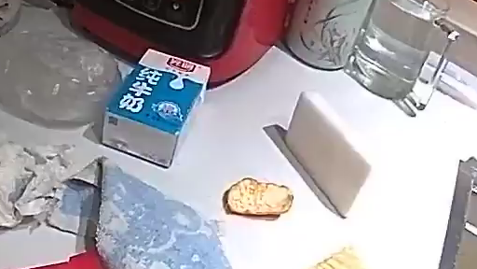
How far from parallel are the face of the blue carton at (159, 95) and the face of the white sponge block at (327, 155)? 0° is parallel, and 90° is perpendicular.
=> 88°
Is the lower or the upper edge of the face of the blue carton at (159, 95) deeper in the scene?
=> the upper edge
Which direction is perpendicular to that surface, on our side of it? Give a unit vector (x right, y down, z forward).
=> (0.25, -0.73, -0.63)
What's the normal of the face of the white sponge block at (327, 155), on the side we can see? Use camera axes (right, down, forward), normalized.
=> (-0.80, 0.17, -0.57)
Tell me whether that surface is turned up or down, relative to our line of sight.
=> down
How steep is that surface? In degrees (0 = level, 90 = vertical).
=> 88°
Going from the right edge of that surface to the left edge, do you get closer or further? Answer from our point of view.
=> further
